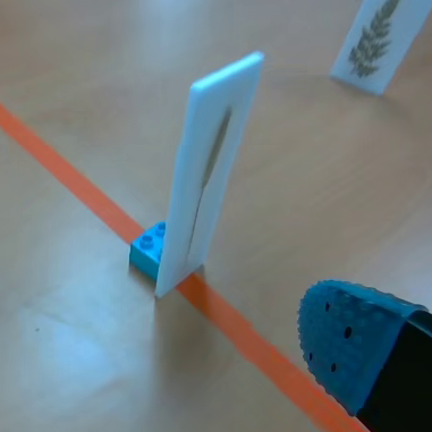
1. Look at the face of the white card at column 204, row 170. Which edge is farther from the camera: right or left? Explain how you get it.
Normal (right, down, forward): x=0.77, y=0.54, z=-0.34
Result: Right.
